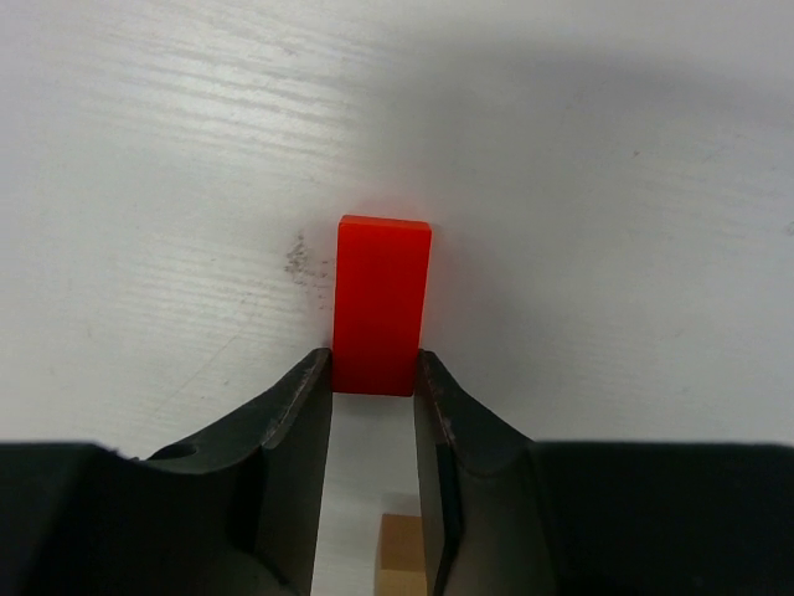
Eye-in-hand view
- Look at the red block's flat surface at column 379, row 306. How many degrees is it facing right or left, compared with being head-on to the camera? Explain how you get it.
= Normal (right, down, forward): x=0.04, y=0.36, z=-0.93
Result: 0°
